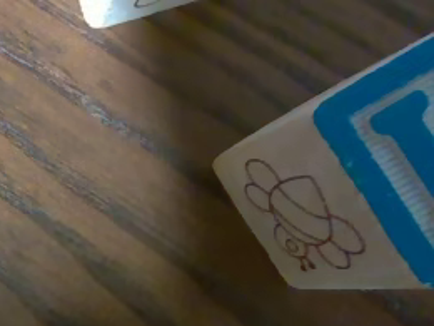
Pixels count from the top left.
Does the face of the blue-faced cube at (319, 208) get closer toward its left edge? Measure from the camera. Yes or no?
No
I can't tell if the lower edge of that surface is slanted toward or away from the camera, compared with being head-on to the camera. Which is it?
Away from the camera
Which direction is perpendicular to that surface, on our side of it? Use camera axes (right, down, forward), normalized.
x=-0.76, y=0.47, z=-0.45
